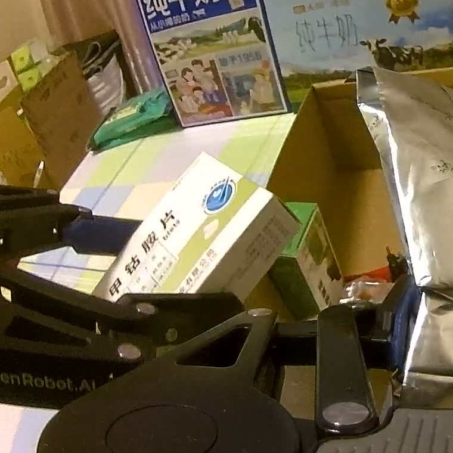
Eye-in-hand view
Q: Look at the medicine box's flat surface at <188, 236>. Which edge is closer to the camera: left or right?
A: Right.
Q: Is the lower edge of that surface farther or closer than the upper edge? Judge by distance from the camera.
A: Closer.
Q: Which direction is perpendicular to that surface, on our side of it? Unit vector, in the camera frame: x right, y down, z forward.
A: (-0.60, -0.54, -0.59)
